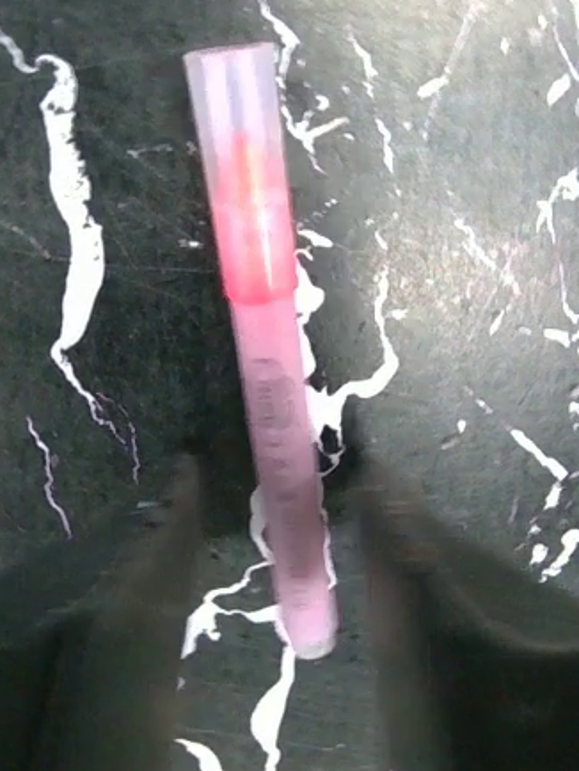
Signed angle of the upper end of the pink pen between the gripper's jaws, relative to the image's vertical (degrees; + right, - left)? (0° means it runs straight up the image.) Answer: -8
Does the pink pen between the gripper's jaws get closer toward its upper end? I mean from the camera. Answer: Yep.
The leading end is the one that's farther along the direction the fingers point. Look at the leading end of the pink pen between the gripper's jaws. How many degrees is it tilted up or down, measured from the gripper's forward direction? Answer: 66° up.
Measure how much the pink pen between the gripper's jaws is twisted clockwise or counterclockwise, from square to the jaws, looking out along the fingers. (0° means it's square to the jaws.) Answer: 8° counterclockwise.
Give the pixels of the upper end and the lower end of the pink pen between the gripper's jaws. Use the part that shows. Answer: (227,47) and (313,659)
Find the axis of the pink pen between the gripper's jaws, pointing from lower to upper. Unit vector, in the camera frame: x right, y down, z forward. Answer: (-0.12, -0.88, -0.45)
